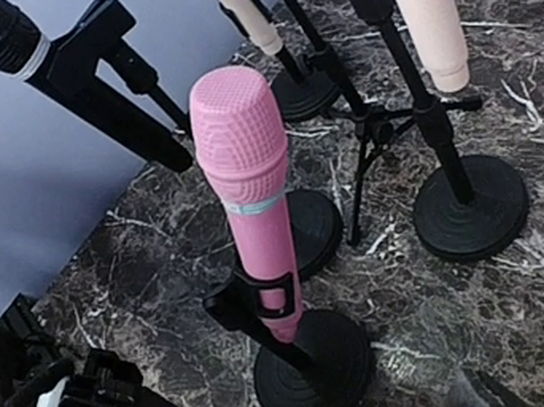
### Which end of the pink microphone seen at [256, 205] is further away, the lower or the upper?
the lower end

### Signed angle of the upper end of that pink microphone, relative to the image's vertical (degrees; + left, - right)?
14

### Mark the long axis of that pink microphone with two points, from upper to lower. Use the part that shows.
[220, 69] and [291, 342]

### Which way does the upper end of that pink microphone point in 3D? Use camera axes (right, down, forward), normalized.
x=-0.15, y=-0.65, z=-0.75

